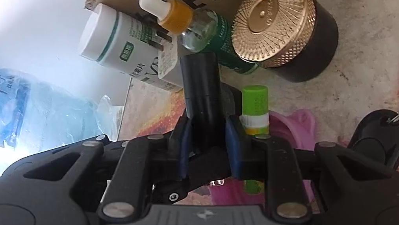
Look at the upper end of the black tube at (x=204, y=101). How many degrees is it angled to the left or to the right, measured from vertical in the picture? 7 degrees to the left
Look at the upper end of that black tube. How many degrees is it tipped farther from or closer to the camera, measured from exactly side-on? 2 degrees farther from the camera
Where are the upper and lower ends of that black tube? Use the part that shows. (x=198, y=53) and (x=210, y=150)
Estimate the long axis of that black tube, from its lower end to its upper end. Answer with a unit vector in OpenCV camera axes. (-0.13, -0.99, 0.00)
